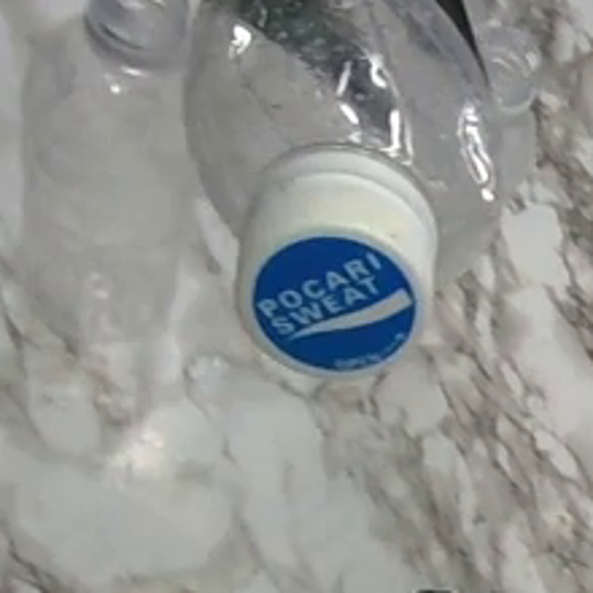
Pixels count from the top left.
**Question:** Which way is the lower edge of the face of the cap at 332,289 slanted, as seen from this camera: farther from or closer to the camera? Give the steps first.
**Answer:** Normal (right, down, forward): x=-0.06, y=0.52, z=-0.85
Result: Farther

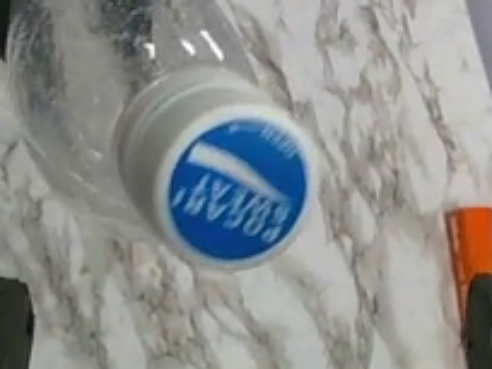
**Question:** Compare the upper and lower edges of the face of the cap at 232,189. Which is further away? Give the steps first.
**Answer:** Normal (right, down, forward): x=0.29, y=0.32, z=-0.90
Result: Lower

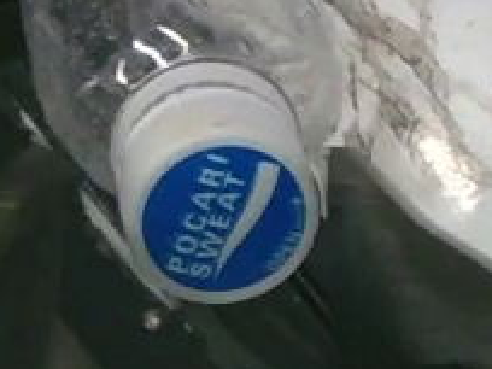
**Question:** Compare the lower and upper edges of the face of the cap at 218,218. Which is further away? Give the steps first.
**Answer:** Normal (right, down, forward): x=0.11, y=0.45, z=-0.89
Result: Lower

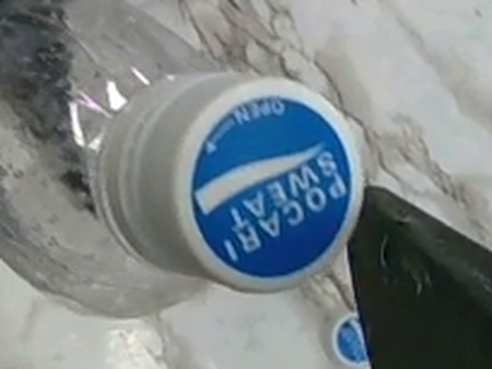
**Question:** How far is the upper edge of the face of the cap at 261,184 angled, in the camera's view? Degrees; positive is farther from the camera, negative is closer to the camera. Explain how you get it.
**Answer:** Normal (right, down, forward): x=0.45, y=0.09, z=-0.89
Result: -5

